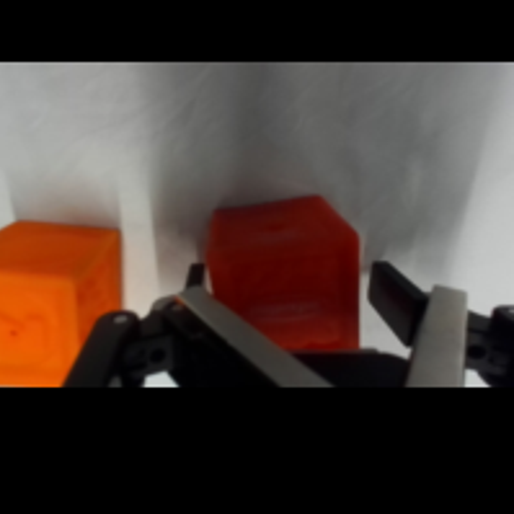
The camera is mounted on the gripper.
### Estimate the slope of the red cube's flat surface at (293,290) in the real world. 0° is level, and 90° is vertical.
2°

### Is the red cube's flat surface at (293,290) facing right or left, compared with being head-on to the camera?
Right

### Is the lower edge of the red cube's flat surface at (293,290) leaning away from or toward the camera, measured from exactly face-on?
Away from the camera

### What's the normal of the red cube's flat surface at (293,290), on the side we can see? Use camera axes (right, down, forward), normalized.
[0.09, 0.37, -0.92]

